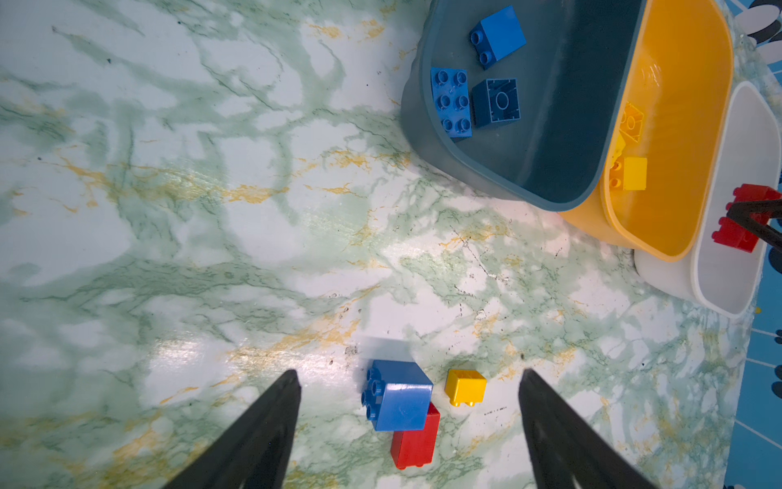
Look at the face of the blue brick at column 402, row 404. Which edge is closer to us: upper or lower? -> Upper.
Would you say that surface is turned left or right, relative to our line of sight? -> Right.
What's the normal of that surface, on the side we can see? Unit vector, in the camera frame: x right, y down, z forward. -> x=0.32, y=0.13, z=-0.94
